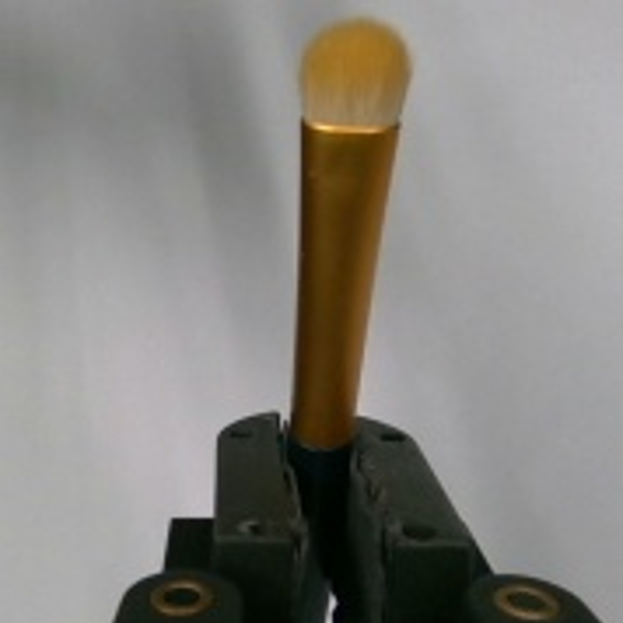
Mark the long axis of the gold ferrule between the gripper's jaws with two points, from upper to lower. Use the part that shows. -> (348, 125) and (323, 447)
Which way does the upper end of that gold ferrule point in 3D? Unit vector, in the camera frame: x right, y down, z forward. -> [0.04, -0.83, -0.56]
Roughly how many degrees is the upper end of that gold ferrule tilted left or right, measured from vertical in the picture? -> 4° right.
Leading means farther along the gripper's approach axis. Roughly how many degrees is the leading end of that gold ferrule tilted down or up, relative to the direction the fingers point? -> 66° down.
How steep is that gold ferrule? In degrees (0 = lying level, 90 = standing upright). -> 65°.
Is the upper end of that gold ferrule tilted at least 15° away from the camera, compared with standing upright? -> Yep.
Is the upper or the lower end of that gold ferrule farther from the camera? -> Lower.
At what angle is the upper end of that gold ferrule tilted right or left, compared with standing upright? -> 5° right.
